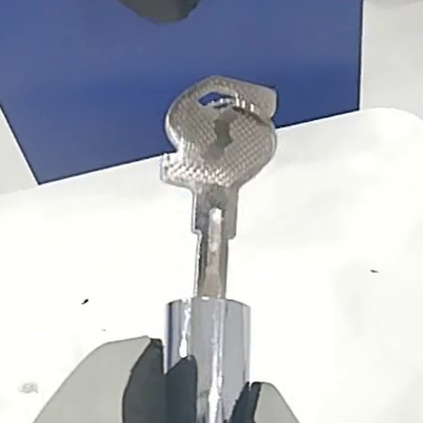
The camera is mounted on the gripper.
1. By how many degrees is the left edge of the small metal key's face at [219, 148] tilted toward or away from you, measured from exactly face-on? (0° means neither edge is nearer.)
4° toward
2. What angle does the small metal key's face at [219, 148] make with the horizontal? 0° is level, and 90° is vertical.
34°
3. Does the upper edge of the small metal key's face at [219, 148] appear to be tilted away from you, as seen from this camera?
yes
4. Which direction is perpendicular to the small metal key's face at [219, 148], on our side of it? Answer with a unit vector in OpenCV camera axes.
[0.05, -0.34, -0.94]
